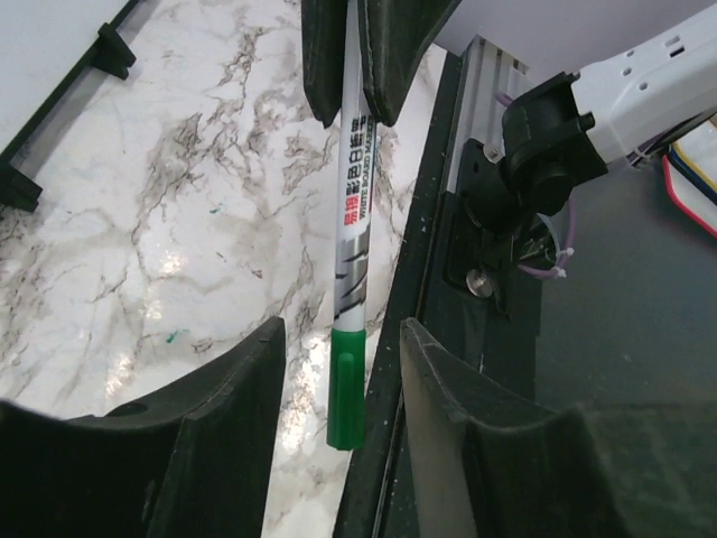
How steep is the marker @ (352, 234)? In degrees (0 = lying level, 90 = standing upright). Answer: 36°
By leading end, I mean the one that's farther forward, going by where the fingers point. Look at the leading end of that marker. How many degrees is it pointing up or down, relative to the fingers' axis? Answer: 52° up
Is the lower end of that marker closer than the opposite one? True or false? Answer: False
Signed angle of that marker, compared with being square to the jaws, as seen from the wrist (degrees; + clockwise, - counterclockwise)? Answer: 2
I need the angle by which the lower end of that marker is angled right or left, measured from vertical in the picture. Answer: 1° left
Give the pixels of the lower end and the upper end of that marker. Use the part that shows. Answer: (347, 450) and (358, 0)
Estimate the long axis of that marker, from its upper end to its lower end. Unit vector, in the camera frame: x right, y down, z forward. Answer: [-0.03, 0.98, 0.21]
